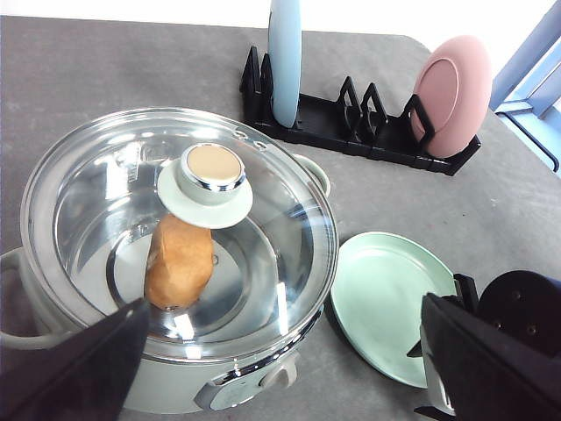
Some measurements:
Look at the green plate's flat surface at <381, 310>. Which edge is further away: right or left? Right
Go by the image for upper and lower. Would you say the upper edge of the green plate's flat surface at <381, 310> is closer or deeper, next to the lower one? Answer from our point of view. Deeper
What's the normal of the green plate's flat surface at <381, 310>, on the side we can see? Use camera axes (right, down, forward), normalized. [0.32, -0.61, -0.73]
